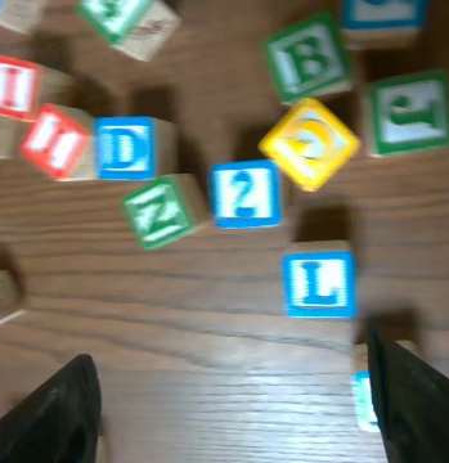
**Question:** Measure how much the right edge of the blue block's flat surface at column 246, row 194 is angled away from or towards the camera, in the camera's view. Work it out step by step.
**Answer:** Normal (right, down, forward): [-0.27, 0.14, -0.95]
Result: 13° towards the camera

